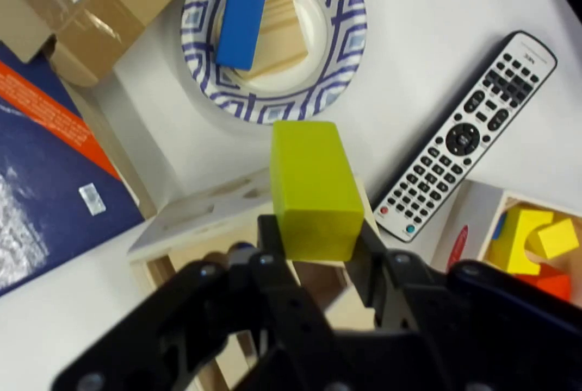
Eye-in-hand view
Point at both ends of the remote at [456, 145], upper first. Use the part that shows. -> [538, 38] and [388, 231]
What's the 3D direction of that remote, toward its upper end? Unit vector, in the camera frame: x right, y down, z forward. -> [0.56, -0.82, -0.13]
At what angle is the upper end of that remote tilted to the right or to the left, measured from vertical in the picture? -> Right by 38°
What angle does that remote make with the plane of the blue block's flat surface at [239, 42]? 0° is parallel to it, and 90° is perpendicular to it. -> 4°
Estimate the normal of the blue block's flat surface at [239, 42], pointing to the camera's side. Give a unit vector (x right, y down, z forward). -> [-0.02, 0.22, -0.98]
